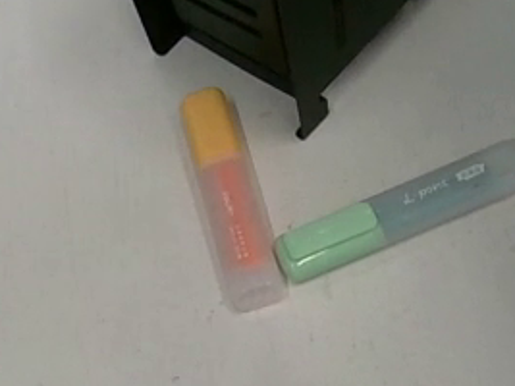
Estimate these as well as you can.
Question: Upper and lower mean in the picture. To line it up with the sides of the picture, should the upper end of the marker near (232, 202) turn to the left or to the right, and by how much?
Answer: Turn it to the right by 15 degrees

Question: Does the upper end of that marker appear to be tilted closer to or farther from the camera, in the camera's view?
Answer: Farther from the camera

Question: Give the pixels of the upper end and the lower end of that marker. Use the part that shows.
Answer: (202, 91) and (260, 308)

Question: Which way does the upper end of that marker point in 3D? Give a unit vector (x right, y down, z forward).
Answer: (-0.25, -0.84, 0.49)

